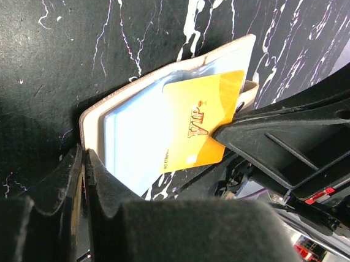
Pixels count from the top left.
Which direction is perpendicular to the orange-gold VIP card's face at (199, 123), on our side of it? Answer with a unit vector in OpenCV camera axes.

[0.43, 0.61, -0.66]

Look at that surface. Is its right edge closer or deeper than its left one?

Deeper

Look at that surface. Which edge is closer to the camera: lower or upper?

Upper

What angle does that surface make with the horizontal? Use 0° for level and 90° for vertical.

26 degrees

